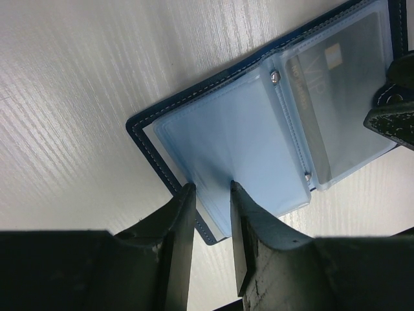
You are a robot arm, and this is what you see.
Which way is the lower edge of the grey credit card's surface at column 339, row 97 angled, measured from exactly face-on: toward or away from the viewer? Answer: Away.
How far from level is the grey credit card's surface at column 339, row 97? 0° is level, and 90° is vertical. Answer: 2 deg.
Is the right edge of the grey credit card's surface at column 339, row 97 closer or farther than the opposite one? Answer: Farther.
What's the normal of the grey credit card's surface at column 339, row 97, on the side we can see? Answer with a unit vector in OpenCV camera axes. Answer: (0.24, 0.42, -0.88)
